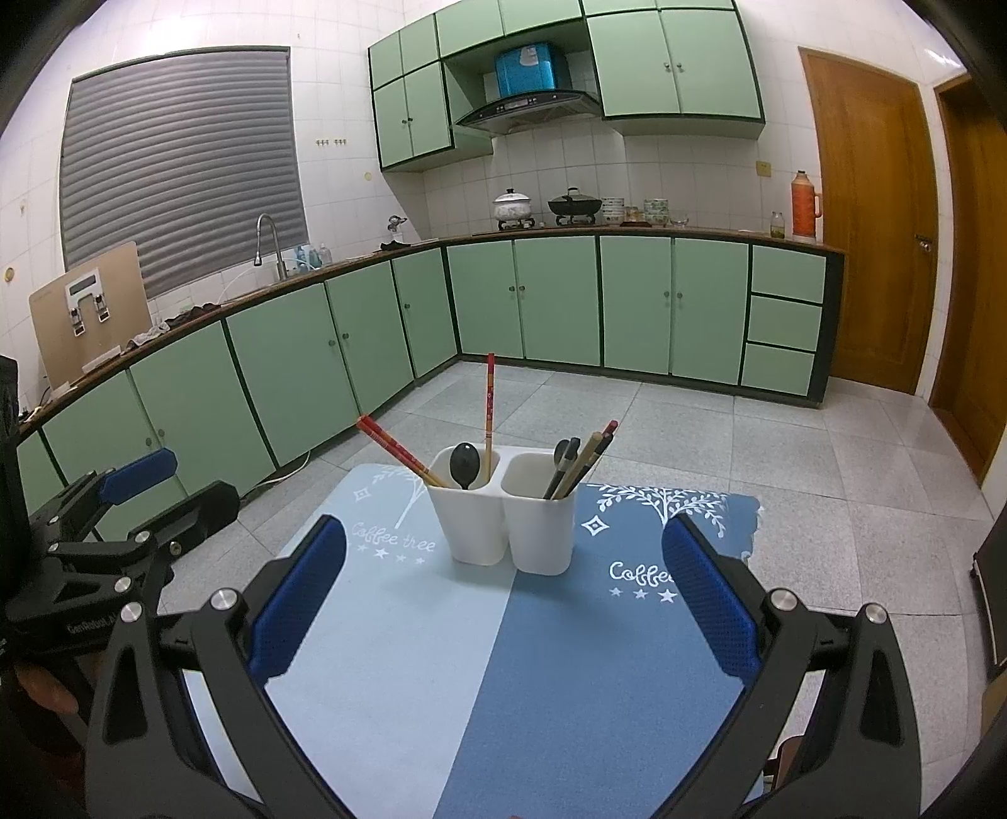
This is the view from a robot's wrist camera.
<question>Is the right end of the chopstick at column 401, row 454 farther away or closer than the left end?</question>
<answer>farther away</answer>
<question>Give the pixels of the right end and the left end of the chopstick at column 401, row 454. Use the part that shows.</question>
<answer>column 444, row 489 and column 359, row 418</answer>
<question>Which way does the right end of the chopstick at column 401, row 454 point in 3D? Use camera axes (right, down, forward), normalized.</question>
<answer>x=0.53, y=0.62, z=0.57</answer>
